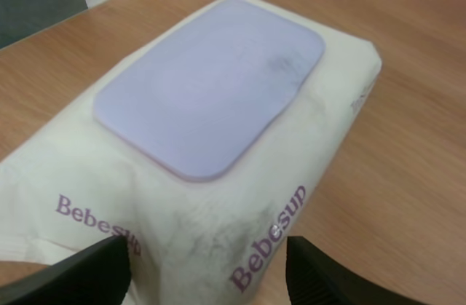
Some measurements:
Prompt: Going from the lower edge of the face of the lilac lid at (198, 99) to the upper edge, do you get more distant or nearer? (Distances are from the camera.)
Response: More distant

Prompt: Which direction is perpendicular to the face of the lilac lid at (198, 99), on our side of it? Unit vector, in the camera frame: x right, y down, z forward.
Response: [0.03, -0.59, -0.80]

